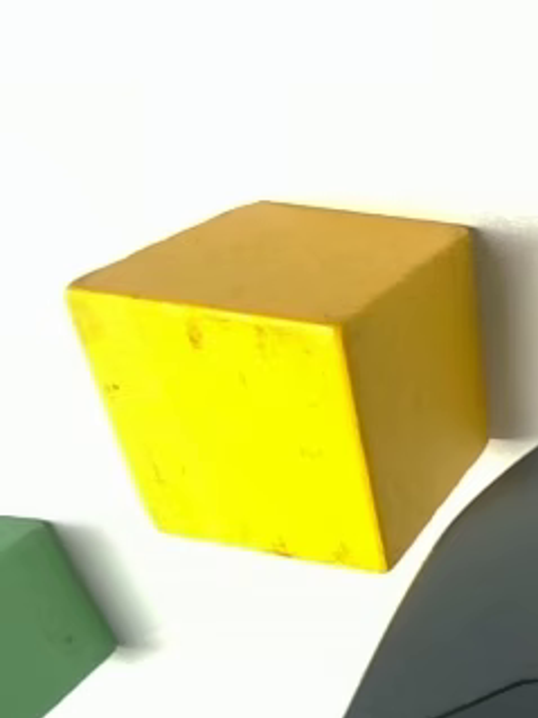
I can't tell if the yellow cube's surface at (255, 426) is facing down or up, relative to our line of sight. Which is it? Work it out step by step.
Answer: Normal (right, down, forward): [-0.56, 0.42, -0.71]
Result: down
